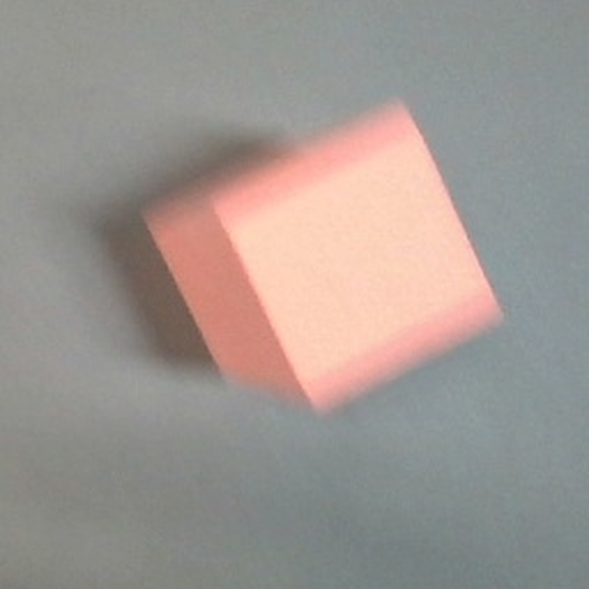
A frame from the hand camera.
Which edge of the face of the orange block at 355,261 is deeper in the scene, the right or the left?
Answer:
right
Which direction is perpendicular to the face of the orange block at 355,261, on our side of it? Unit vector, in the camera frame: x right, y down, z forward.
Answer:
[0.44, 0.02, -0.90]
